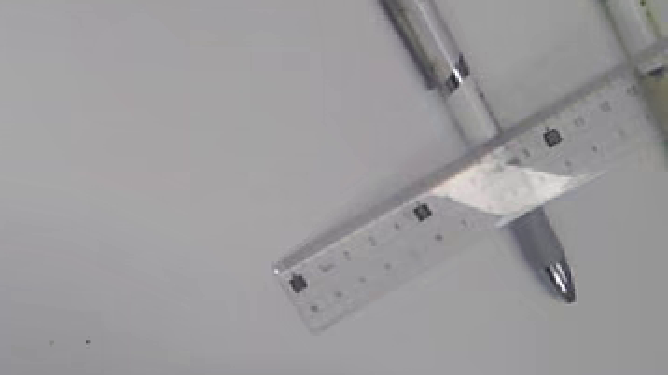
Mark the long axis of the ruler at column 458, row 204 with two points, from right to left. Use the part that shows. column 652, row 92 and column 290, row 300
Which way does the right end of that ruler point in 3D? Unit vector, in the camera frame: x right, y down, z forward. (0.84, -0.51, 0.15)
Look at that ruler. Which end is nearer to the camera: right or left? the left end
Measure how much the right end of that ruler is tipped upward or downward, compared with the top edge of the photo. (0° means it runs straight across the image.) 30° upward
